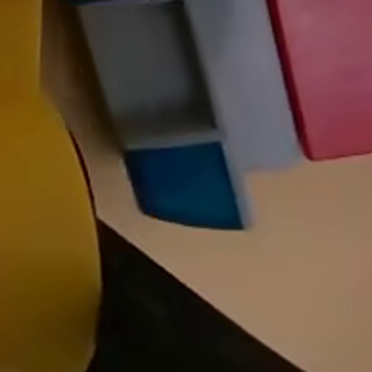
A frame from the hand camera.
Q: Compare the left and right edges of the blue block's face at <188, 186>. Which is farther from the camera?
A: Left
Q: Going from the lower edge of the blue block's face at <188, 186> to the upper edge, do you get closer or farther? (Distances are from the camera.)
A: Closer
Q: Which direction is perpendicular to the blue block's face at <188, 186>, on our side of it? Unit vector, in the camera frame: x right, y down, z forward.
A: [-0.17, 0.68, -0.71]
